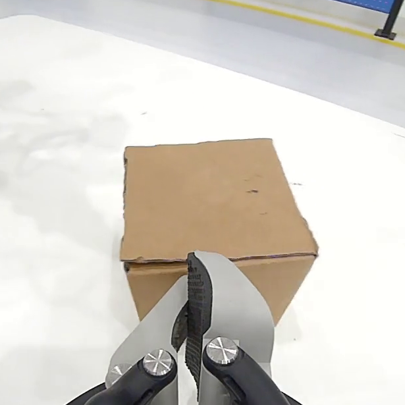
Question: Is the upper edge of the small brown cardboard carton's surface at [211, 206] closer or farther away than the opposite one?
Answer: Farther away

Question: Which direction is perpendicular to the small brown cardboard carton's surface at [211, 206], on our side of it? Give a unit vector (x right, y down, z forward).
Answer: (-0.02, -0.73, -0.69)

